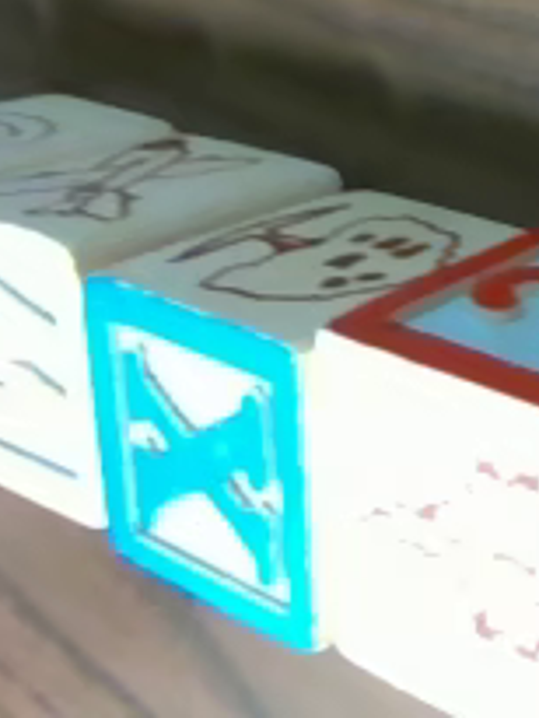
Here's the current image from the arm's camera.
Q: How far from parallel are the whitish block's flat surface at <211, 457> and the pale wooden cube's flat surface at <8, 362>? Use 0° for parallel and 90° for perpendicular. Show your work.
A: Normal (right, down, forward): (-0.78, 0.33, -0.53)
Other normal: (-0.79, 0.32, -0.53)
Result: 1°
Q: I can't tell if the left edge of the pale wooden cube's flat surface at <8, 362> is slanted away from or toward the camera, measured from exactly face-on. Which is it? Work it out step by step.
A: Normal (right, down, forward): (-0.79, 0.32, -0.53)
Result: away
